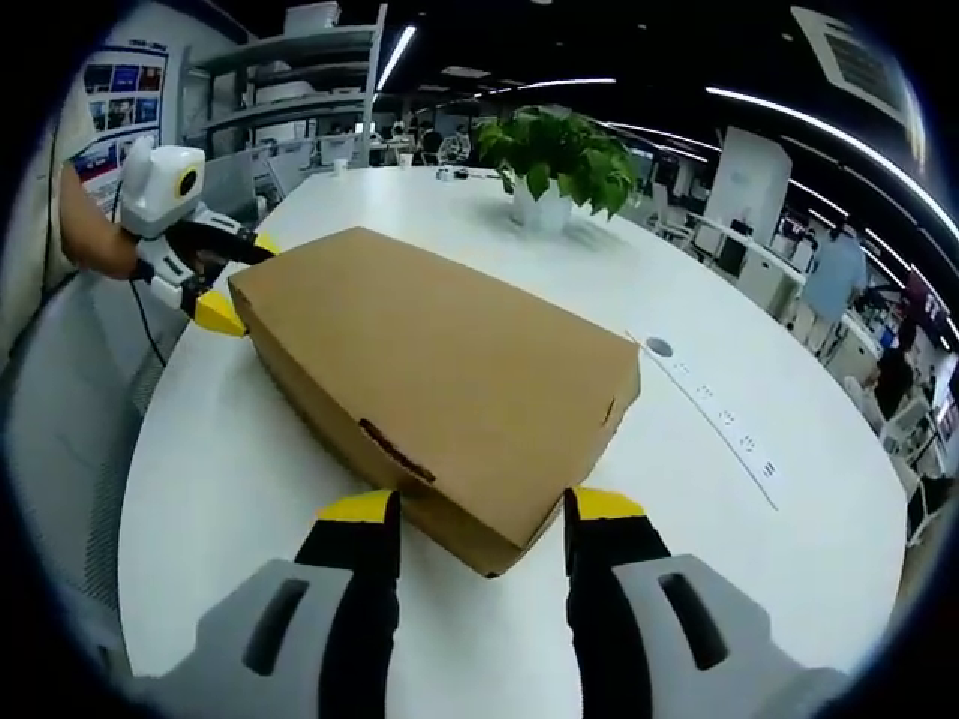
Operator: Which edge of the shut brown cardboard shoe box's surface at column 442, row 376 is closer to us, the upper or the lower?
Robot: Lower
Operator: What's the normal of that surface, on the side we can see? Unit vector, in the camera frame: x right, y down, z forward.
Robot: [0.09, -0.75, -0.66]
